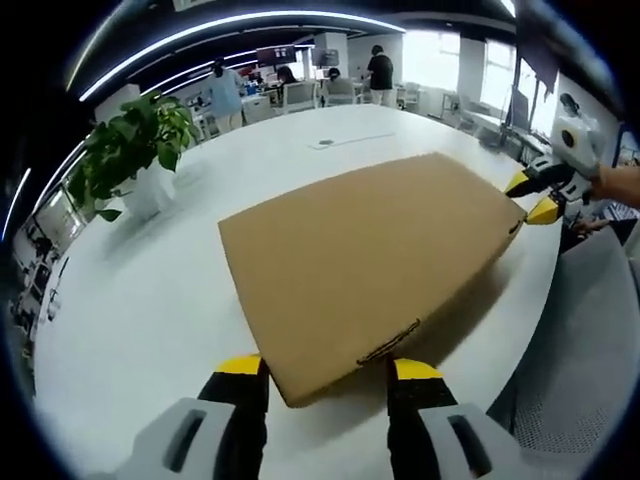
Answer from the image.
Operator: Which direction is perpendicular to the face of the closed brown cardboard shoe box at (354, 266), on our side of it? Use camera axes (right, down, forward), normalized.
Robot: x=-0.09, y=-0.69, z=-0.72
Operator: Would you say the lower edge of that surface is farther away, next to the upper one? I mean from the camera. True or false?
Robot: False.
